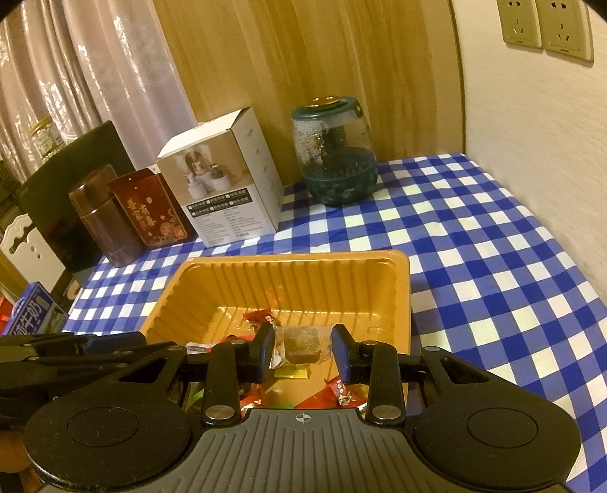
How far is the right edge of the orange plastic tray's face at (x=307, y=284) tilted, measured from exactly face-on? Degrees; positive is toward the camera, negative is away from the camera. 20
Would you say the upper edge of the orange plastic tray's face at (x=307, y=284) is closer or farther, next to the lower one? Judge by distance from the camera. closer
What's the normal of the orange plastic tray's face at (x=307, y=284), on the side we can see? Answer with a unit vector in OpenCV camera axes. (-0.29, 0.46, -0.84)
